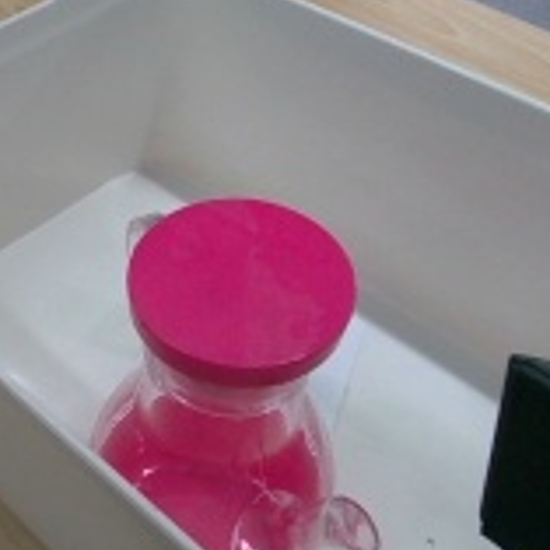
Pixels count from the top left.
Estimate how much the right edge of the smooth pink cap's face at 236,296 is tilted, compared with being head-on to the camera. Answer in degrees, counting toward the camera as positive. -6
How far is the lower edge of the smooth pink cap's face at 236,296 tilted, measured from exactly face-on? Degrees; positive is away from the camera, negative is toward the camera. -41
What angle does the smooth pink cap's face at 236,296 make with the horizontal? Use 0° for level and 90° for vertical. 3 degrees
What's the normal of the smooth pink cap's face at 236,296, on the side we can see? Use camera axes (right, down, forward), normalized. (0.12, -0.67, -0.73)
